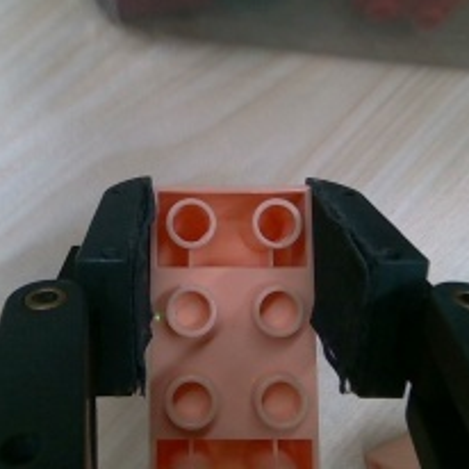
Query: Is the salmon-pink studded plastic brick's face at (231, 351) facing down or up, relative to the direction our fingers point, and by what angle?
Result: 28 deg up
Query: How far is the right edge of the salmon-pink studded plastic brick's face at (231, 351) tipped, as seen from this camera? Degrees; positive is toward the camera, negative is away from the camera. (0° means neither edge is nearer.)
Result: -6
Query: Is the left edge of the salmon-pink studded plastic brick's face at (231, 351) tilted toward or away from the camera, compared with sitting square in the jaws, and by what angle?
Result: 1 deg toward
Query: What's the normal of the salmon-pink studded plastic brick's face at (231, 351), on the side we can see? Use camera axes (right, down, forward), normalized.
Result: [0.11, -0.10, -0.99]
